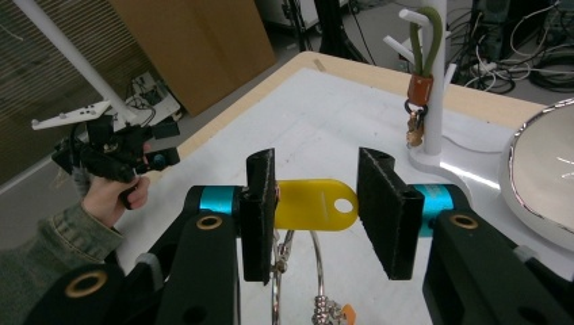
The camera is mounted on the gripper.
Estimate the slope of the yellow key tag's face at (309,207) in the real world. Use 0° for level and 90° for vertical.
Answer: 57°
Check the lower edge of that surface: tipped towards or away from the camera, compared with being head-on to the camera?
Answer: Away
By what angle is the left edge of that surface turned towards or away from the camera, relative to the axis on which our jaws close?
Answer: Away by 8°
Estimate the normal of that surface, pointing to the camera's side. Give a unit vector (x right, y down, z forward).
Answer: [-0.13, 0.23, -0.96]
